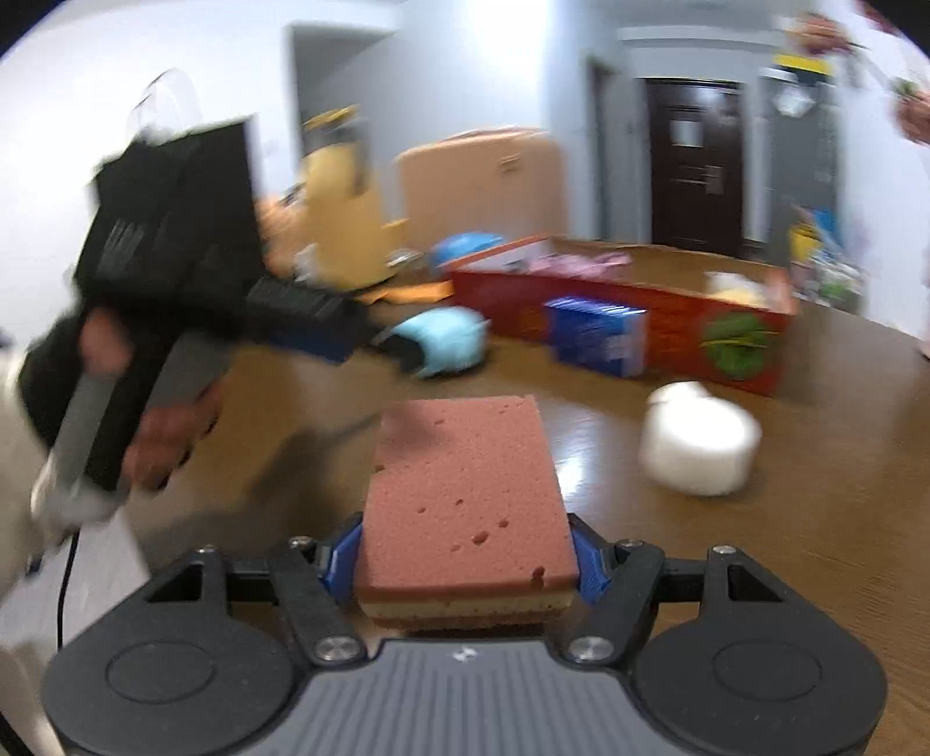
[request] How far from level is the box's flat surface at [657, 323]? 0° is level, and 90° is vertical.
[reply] 87°
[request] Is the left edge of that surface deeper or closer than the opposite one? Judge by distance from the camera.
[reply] deeper
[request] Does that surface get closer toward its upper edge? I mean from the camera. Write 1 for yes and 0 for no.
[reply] 1
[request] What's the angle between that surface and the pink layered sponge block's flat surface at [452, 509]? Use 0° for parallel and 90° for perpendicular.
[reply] 90°
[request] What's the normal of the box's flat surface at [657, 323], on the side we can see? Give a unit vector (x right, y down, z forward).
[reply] [-0.57, 0.46, -0.68]
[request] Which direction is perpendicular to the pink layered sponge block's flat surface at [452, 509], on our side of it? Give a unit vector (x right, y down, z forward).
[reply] [-0.04, -0.84, -0.54]
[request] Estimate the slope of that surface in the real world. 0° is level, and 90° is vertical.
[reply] 7°
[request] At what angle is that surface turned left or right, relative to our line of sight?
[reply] left by 5°
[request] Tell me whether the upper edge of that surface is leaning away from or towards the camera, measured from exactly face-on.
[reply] away
